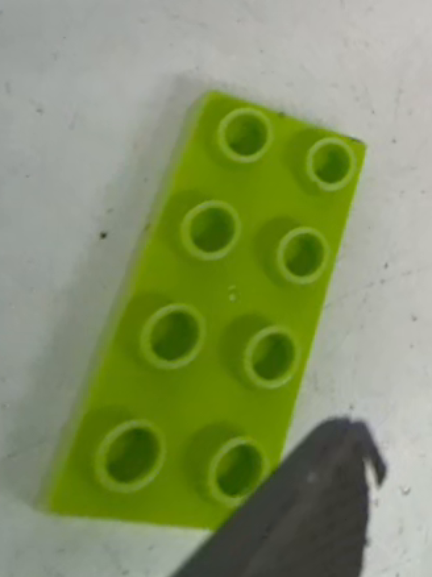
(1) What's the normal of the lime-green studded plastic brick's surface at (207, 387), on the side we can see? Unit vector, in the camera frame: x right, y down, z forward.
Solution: x=0.26, y=-0.10, z=-0.96
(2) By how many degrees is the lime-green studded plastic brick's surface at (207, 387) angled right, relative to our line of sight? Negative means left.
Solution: 15
